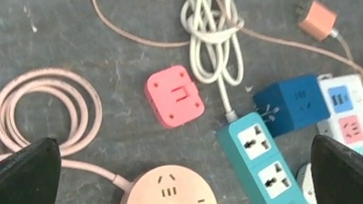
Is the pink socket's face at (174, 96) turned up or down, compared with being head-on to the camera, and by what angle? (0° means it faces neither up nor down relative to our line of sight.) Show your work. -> Normal (right, down, forward): x=0.35, y=-0.27, z=-0.89
Result: up by 18 degrees
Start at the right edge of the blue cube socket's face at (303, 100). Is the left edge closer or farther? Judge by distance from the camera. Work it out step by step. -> Normal (right, down, forward): x=0.36, y=-0.28, z=-0.89
Result: closer
